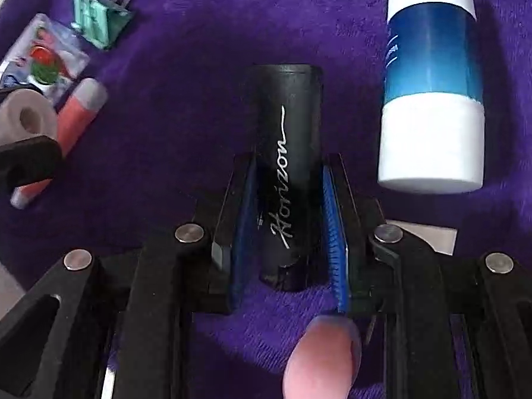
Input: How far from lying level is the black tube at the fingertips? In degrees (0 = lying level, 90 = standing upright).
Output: 29 degrees
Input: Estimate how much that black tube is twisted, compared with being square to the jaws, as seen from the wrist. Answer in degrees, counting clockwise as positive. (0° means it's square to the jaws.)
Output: 0
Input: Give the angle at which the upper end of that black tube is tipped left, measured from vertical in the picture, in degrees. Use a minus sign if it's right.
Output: 0
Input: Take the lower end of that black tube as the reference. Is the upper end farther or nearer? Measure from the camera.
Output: nearer
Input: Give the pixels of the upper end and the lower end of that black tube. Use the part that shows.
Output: <288, 64> and <288, 291>
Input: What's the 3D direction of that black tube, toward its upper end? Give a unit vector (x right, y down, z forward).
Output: x=-0.02, y=-0.92, z=-0.40
